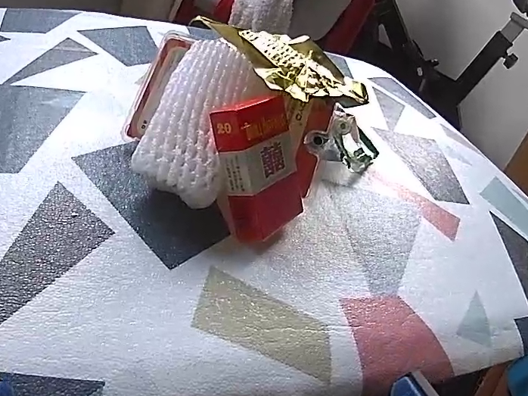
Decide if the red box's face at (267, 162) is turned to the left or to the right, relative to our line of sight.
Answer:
to the right
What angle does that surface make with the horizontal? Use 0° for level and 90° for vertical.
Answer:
56 degrees
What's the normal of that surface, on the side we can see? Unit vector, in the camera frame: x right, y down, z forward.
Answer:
x=0.80, y=0.04, z=-0.59
